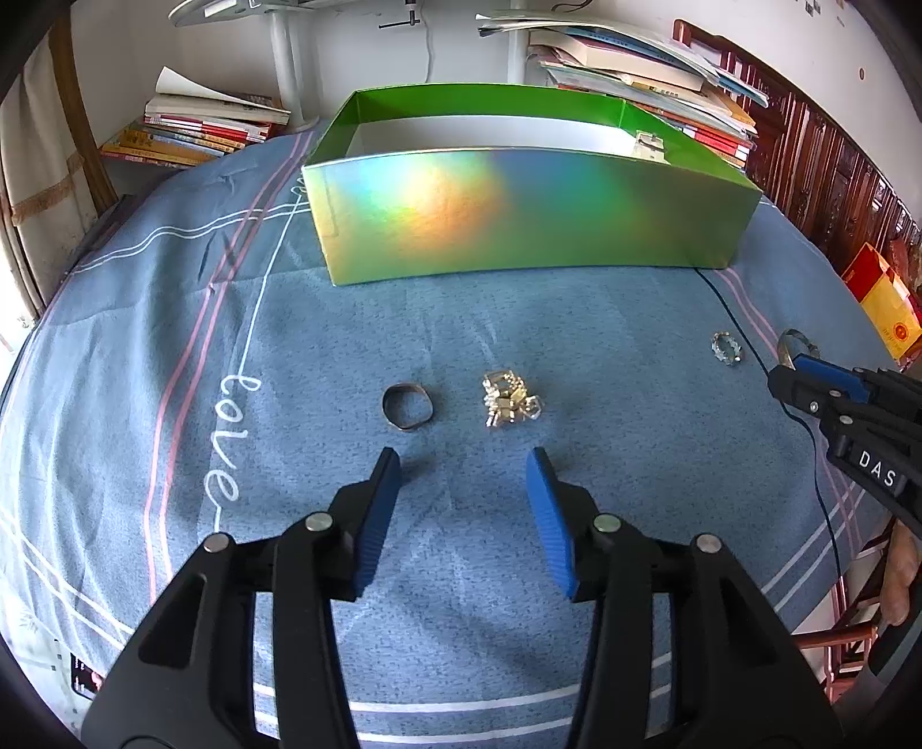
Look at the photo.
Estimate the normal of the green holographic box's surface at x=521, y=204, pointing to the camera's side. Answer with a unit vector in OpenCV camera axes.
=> [0.14, 0.83, -0.54]
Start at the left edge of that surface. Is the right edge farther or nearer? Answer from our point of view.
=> farther
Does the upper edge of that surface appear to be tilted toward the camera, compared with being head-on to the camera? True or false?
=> true
